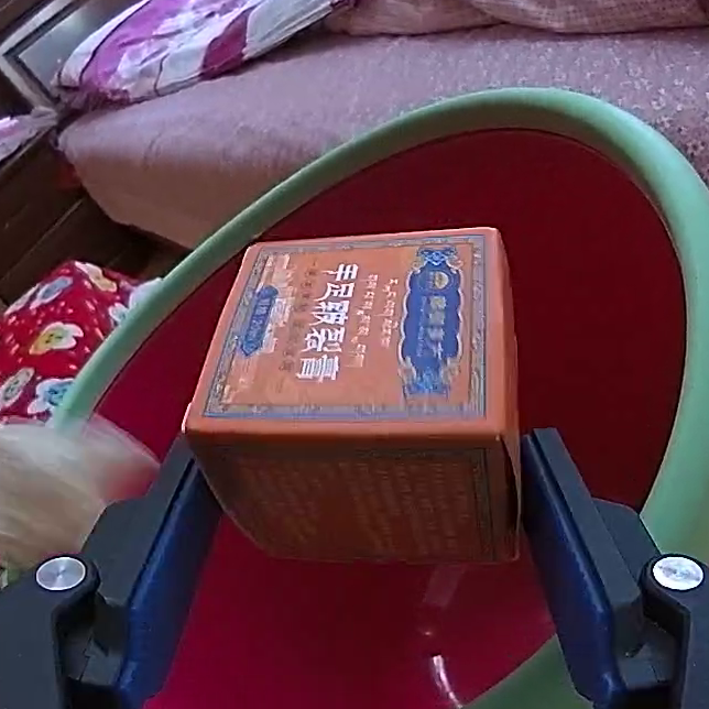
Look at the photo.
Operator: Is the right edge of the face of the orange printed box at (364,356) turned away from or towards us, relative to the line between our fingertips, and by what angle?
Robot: 10° towards us.
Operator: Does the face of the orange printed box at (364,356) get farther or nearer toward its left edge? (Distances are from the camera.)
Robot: Farther.
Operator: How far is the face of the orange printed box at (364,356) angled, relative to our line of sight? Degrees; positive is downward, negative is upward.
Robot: -37
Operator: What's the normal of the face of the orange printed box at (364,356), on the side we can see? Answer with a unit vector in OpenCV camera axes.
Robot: (-0.19, -0.60, -0.78)
